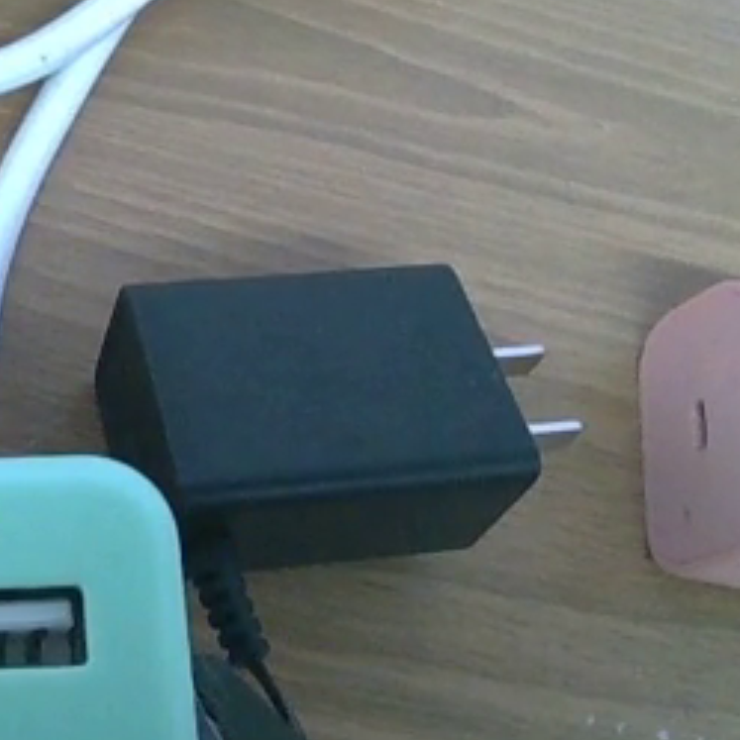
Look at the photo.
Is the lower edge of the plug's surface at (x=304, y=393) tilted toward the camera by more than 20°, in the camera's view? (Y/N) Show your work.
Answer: Normal (right, down, forward): [0.36, -0.53, -0.77]
Result: Y
